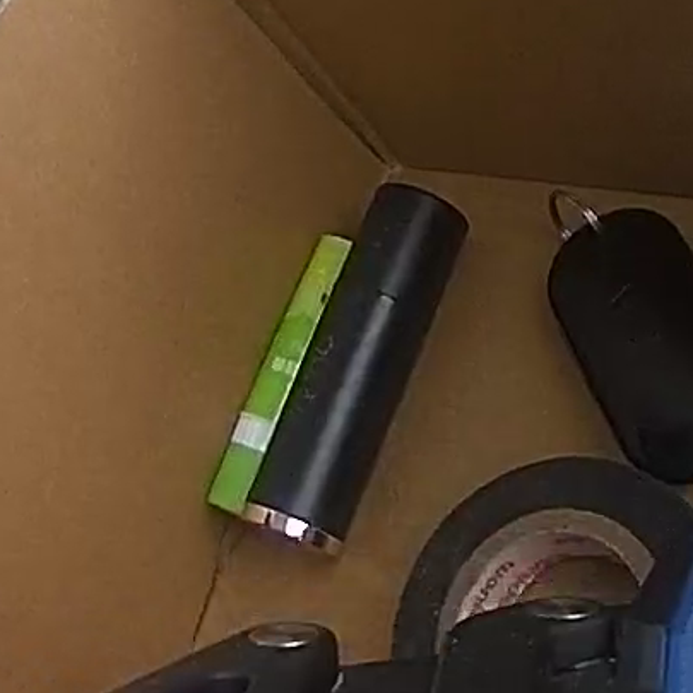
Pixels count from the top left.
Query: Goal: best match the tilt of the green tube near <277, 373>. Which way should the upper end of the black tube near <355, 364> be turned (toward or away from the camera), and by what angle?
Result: 0 degrees
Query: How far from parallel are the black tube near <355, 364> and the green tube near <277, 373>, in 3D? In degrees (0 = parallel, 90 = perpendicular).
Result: 1 degree
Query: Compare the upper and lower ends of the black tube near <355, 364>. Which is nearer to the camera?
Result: lower
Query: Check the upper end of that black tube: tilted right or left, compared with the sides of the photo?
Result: right
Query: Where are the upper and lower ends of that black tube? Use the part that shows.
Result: <427, 191> and <288, 538>
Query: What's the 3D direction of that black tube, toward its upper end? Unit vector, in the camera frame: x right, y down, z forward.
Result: (0.38, -0.90, 0.19)
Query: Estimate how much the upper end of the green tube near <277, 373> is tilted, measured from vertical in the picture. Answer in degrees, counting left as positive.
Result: -23
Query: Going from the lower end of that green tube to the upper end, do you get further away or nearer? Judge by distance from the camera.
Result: further away
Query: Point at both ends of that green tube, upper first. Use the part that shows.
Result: <338, 234> and <221, 513>
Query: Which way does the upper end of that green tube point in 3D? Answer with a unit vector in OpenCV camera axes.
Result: (0.39, -0.90, 0.19)
